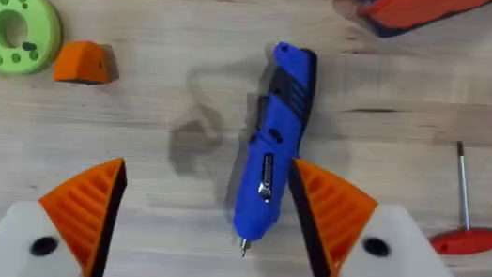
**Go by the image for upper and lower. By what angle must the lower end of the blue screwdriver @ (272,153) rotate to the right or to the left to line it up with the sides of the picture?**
Turn it right by 16°.

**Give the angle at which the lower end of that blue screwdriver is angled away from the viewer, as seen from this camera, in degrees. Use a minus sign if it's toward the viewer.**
4

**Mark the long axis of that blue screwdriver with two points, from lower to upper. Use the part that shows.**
(242,256) and (303,46)

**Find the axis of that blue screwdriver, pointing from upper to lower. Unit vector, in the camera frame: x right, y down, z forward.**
x=-0.26, y=0.96, z=0.04

